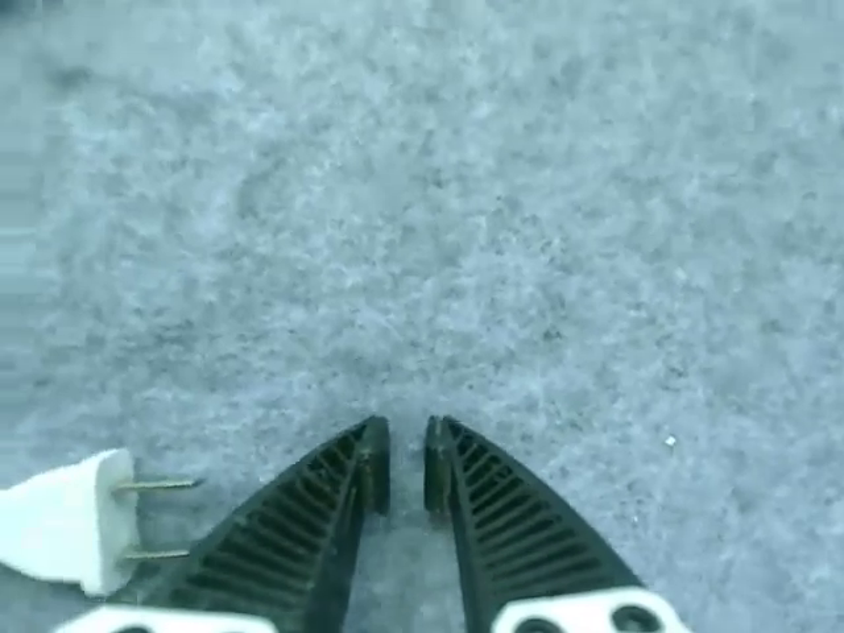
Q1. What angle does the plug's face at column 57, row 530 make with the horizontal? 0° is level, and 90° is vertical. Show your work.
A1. Normal (right, down, forward): (-0.10, 0.01, -1.00)
Up: (0.08, -0.02, -1.00)
Result: 10°

